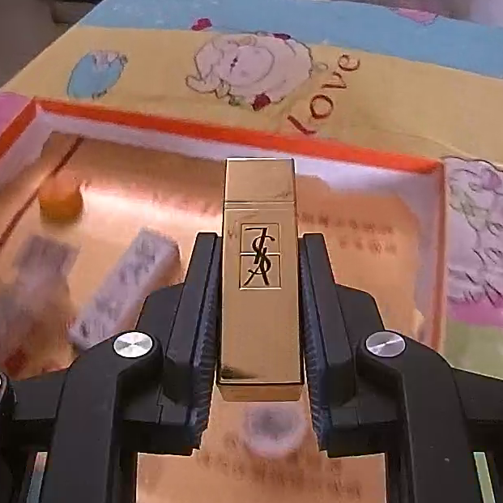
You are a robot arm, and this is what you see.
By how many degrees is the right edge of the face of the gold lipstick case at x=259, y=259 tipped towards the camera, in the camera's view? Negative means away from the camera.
8
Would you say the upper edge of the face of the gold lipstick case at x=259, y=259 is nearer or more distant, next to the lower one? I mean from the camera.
More distant
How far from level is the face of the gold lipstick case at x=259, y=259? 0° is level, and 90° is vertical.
8°
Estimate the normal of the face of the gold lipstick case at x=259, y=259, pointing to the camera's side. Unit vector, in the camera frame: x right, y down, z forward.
x=-0.14, y=-0.49, z=-0.86
